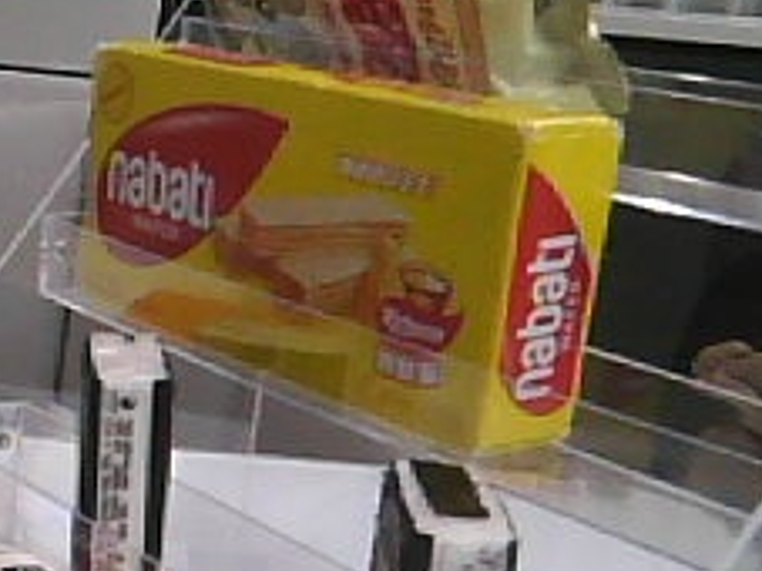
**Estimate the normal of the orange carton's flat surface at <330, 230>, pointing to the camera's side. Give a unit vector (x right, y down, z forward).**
(-0.71, 0.11, -0.70)

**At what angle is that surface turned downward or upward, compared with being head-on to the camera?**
Down by 7 deg.

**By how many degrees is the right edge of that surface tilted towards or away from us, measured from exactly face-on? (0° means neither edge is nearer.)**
Towards by 47 deg.

